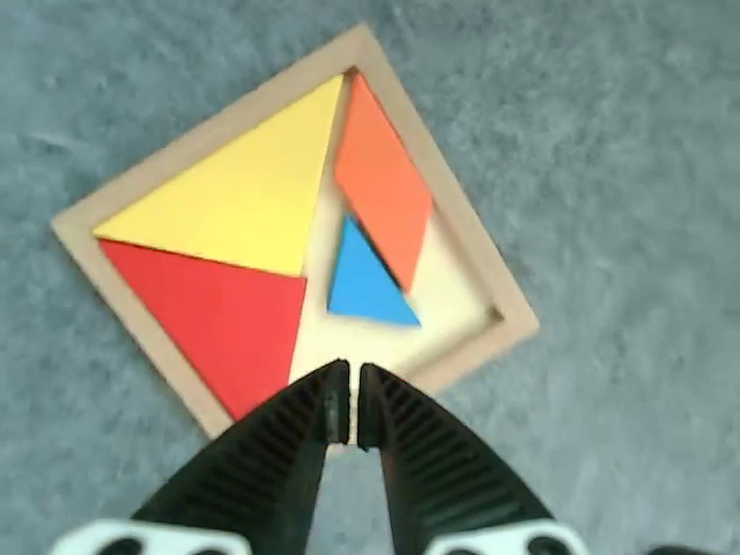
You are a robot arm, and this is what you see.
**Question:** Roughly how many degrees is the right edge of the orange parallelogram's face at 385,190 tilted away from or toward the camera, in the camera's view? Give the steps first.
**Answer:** Normal (right, down, forward): [0.08, 0.13, -0.99]
Result: Away from the camera by 6°.

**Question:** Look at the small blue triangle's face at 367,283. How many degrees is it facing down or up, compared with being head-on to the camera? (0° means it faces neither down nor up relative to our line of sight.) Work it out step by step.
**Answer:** Normal (right, down, forward): [0.10, 0.18, -0.98]
Result: Down by 11°.

